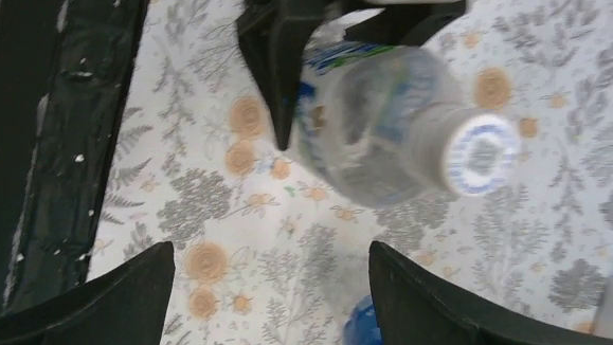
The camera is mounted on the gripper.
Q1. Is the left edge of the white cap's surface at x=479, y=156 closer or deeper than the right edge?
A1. closer

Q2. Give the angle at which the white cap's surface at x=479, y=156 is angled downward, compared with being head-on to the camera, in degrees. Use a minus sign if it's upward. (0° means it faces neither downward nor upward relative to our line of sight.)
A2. 14

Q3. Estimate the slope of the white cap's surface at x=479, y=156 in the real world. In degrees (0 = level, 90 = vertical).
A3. 13 degrees

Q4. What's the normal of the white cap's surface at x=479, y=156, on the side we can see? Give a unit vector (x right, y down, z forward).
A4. (0.27, 0.22, -0.94)

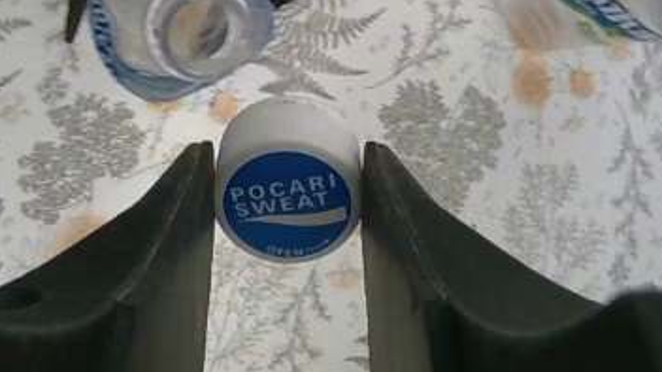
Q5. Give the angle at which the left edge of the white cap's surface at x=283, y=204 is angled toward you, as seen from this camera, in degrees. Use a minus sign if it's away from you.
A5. 0

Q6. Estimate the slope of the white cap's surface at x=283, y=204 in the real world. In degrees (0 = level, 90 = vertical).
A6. 27 degrees

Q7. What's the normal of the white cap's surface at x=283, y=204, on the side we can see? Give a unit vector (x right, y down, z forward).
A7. (0.05, 0.51, -0.86)

